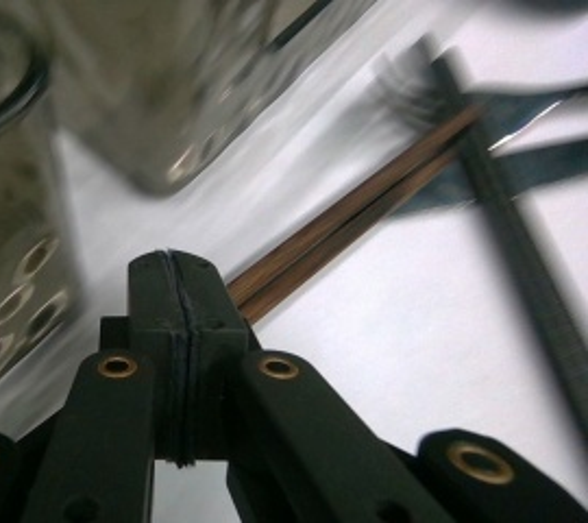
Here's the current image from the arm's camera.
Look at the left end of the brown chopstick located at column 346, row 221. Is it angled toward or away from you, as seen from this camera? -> Toward.
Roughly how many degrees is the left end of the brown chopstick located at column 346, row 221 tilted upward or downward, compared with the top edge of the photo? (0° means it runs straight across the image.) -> 38 degrees down.
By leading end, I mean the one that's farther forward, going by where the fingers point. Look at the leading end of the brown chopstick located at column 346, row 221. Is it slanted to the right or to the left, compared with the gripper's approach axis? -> Right.
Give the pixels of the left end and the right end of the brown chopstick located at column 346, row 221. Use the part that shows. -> column 237, row 307 and column 482, row 113
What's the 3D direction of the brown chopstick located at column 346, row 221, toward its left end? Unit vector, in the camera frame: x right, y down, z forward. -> x=-0.68, y=0.57, z=-0.46
